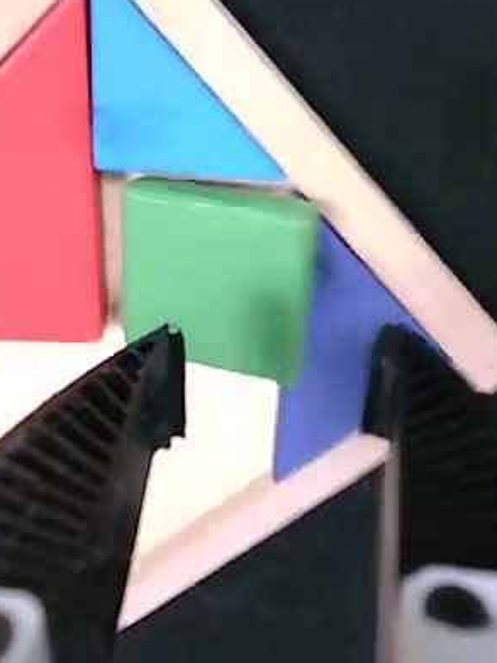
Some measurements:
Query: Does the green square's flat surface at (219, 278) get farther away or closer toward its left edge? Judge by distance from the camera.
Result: farther away
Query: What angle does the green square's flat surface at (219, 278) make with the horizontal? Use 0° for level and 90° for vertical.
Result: 7°
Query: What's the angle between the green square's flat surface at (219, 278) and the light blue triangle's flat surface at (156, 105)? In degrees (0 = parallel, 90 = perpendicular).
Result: 8°
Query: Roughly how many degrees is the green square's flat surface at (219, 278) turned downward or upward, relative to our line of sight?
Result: 27° downward
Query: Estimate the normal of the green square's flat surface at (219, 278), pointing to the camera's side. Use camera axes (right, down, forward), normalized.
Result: [-0.11, 0.51, -0.86]
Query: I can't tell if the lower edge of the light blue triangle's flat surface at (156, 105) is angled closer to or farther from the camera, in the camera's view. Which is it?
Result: farther from the camera
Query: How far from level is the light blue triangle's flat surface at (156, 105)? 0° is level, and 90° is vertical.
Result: 3°
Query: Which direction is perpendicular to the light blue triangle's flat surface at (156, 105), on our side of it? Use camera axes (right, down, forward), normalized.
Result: [0.03, 0.49, -0.87]
